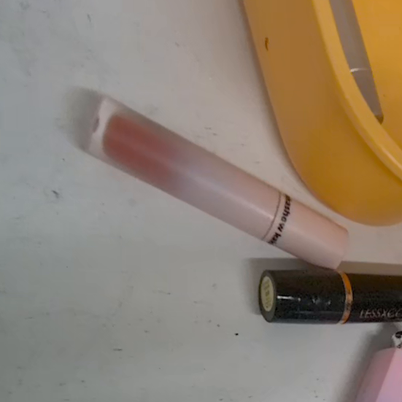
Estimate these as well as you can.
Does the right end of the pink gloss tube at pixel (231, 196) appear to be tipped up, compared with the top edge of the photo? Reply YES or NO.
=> NO
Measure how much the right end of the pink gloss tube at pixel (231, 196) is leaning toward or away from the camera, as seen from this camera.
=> Away by 6°
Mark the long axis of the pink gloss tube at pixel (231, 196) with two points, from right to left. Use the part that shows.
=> (344, 255) and (93, 122)
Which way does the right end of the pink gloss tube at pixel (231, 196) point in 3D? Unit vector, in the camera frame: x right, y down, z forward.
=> x=0.92, y=0.40, z=0.05
